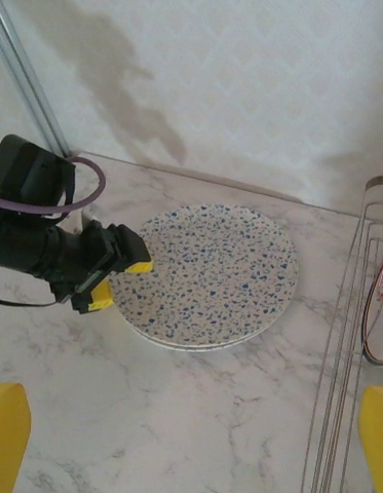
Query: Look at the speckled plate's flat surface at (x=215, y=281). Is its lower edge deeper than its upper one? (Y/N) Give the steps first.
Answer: Normal (right, down, forward): (-0.18, -0.68, -0.71)
Result: N
